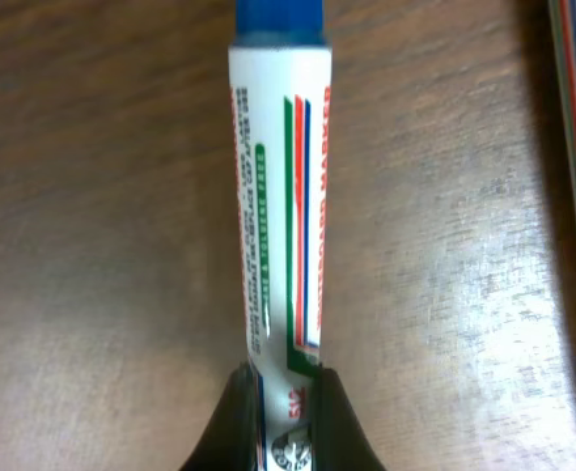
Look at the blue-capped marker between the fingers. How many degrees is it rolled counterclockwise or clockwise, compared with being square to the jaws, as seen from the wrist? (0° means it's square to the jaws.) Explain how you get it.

Ends: upper (282, 0); lower (286, 470)
Axis, lower to upper (right, down, forward): [0.00, -0.93, -0.38]
Fingers: [0.01, -0.42, 0.91]
Result: counterclockwise by 1°

